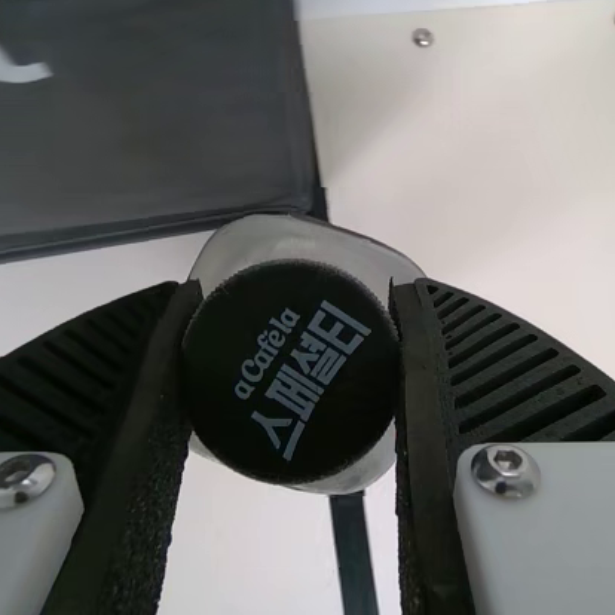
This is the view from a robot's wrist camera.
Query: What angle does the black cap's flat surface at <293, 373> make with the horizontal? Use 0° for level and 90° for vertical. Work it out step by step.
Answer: Normal (right, down, forward): (-0.08, 0.13, -0.99)
Up: (0.00, -0.14, -0.99)
Result: 17 degrees
